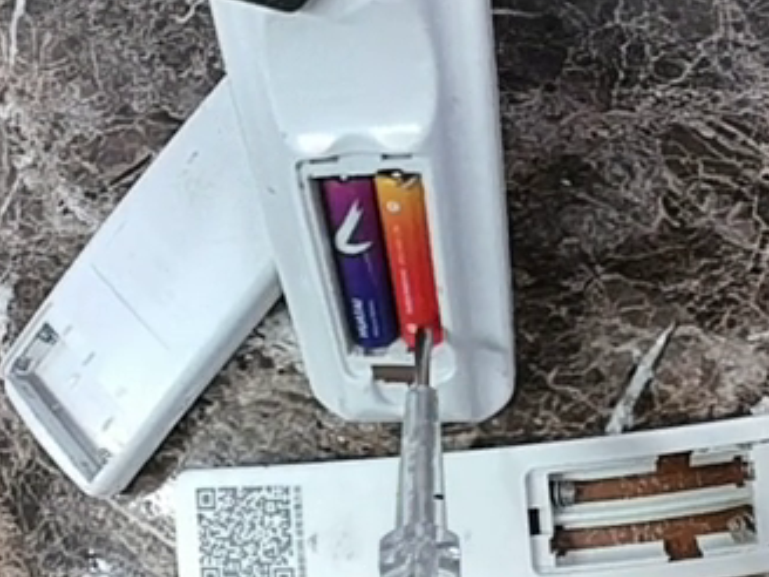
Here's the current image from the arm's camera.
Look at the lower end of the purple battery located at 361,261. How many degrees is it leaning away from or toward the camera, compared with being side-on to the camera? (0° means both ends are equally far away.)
Away by 30°
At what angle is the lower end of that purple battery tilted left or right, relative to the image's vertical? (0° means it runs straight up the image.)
Right by 12°
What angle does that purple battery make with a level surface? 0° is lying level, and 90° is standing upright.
46°
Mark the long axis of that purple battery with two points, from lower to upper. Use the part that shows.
379,348 and 344,174
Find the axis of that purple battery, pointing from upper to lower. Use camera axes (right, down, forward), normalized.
(0.16, 0.83, 0.53)
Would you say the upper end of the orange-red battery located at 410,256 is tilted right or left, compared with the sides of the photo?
Left
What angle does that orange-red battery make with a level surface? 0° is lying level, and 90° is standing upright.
45°
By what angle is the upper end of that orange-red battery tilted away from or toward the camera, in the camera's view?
Toward by 30°
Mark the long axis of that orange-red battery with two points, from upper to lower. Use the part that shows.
396,170 and 423,343
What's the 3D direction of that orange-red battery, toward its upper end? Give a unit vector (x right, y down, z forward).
(-0.15, -0.84, -0.52)
